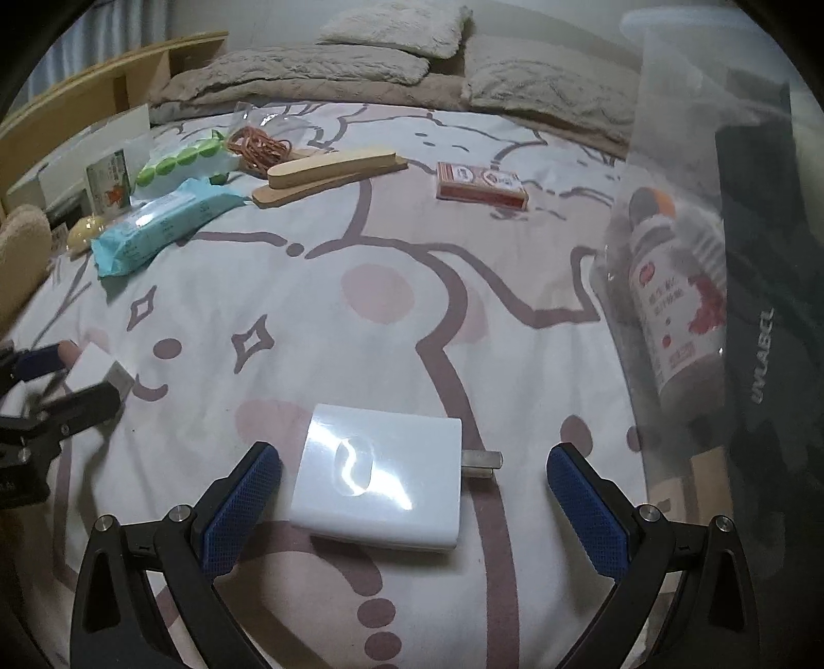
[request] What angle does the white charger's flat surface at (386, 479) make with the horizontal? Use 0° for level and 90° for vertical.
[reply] 3 degrees.
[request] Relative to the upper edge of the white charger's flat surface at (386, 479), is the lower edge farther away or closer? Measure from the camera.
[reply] Closer.
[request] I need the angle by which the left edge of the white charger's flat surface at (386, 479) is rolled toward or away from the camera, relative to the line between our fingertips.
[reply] 2 degrees toward.
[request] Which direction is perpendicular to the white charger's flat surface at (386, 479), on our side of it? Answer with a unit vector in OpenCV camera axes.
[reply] (0.04, -0.67, -0.74)
